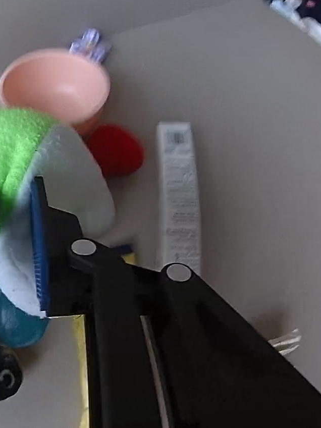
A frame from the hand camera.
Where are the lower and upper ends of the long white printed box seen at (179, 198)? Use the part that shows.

(178, 277) and (173, 119)

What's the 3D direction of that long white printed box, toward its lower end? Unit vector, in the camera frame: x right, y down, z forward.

[0.03, 0.96, -0.27]

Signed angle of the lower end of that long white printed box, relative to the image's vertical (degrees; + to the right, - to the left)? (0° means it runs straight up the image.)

2

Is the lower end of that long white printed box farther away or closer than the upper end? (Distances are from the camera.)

Closer.

